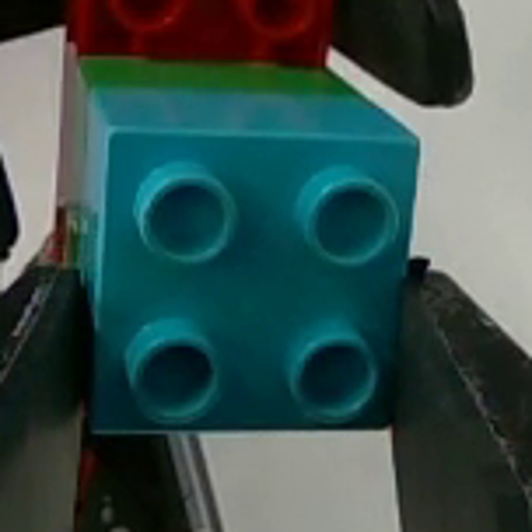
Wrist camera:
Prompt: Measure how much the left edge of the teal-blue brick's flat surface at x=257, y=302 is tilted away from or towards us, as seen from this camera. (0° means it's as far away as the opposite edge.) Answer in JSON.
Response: {"direction": "towards", "degrees": 5}

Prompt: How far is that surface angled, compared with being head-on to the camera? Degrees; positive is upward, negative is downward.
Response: -17

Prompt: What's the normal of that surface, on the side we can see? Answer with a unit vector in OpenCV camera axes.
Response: x=0.09, y=0.27, z=-0.96

